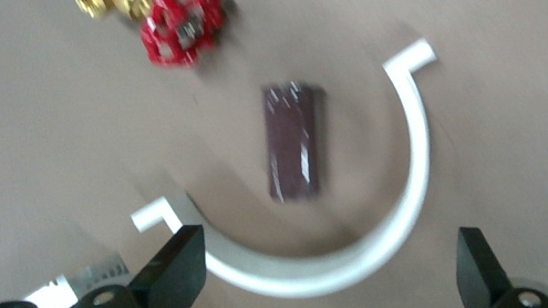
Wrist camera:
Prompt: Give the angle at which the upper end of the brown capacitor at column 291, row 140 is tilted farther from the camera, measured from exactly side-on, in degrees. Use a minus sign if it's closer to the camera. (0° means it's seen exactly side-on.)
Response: -14

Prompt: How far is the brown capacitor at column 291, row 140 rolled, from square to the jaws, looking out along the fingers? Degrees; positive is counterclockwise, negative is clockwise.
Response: 0

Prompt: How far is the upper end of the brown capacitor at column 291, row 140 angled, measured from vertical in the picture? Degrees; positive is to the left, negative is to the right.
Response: 2

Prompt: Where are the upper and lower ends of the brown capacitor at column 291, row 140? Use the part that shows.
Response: column 289, row 82 and column 294, row 200

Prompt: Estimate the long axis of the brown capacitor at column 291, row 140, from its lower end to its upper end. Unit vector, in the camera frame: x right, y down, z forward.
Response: (-0.06, -0.96, -0.26)

